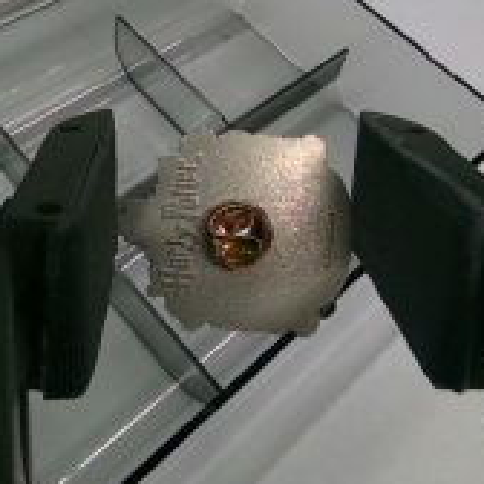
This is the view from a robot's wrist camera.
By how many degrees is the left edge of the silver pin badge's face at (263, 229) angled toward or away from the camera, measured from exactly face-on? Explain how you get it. Normal (right, down, forward): [0.01, 0.08, -1.00]
Result: 3 degrees toward the camera
